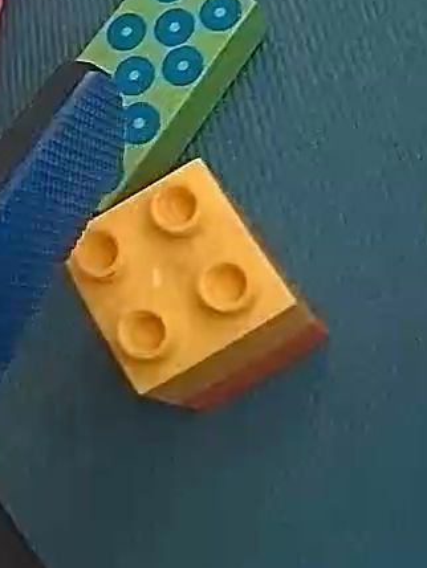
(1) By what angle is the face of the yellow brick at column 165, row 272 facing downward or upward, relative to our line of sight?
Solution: 11 degrees upward.
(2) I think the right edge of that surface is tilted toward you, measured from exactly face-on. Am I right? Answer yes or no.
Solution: Yes.
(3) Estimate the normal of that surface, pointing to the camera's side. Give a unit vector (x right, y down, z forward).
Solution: (-0.25, -0.16, -0.96)
